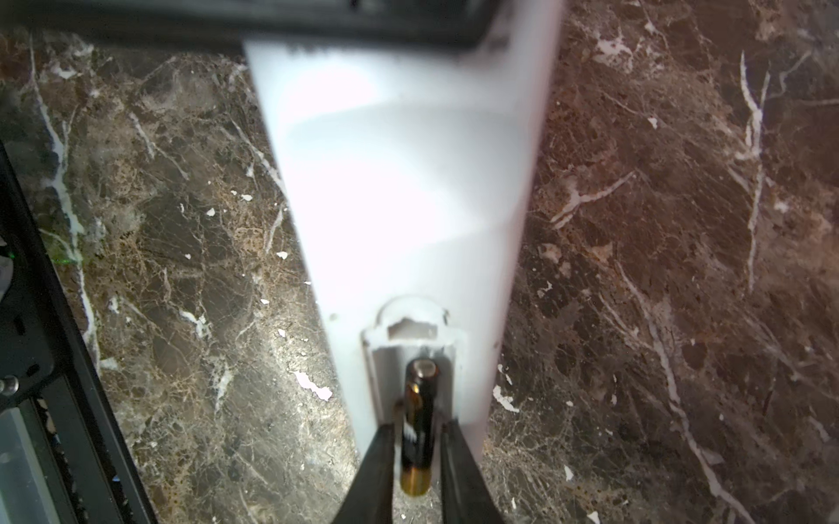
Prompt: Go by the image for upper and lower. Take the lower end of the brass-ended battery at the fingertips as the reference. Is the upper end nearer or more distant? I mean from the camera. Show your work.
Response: Ends: upper column 422, row 357; lower column 414, row 496
Axis, lower to upper (right, down, forward): x=0.05, y=-0.94, z=-0.34
Result: nearer

